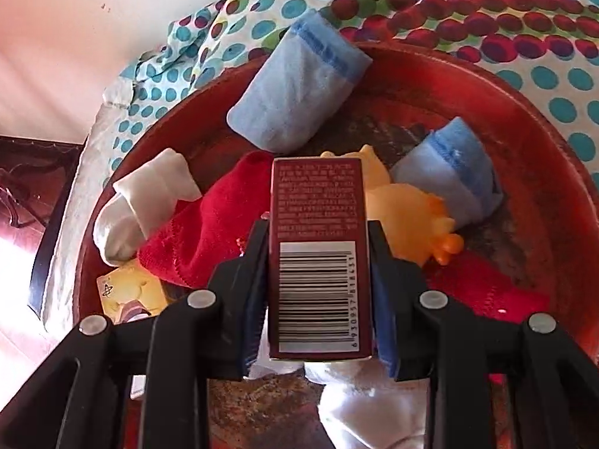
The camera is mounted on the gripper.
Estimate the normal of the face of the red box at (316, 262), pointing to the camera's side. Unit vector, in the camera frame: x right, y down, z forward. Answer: x=-0.07, y=-0.26, z=-0.96
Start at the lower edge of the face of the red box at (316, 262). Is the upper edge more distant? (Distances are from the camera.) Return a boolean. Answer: True
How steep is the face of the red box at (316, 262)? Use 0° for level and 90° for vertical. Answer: 12 degrees.
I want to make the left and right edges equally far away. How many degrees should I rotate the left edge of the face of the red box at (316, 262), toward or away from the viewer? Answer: Turn it toward the viewer by 2 degrees.
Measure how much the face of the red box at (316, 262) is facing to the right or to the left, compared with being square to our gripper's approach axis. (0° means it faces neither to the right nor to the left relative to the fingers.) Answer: Left by 4 degrees.
